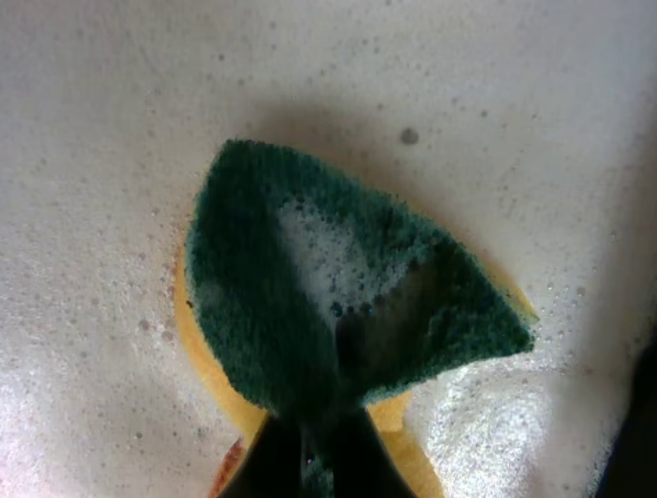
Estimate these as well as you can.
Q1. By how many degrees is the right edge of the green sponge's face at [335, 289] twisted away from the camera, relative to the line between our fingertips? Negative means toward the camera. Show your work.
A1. Normal (right, down, forward): x=0.13, y=-0.06, z=-0.99
Line between the fingertips: x=1.00, y=0.01, z=0.01
Result: 7

